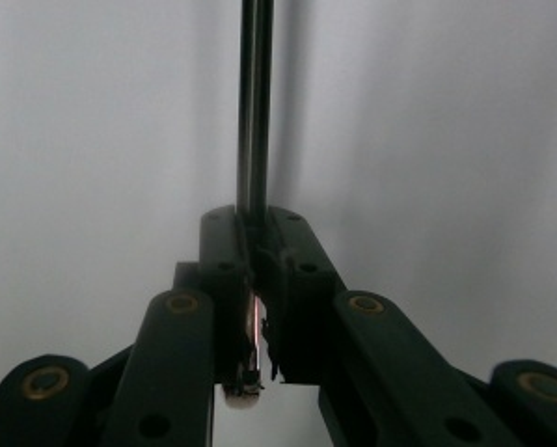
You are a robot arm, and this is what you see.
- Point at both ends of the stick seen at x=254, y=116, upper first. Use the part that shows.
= x=257, y=0 and x=251, y=218
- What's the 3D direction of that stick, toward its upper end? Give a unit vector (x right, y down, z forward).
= x=0.05, y=-0.94, z=-0.33
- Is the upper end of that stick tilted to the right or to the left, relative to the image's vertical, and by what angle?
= 2 degrees right
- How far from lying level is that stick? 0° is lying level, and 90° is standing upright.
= 8 degrees
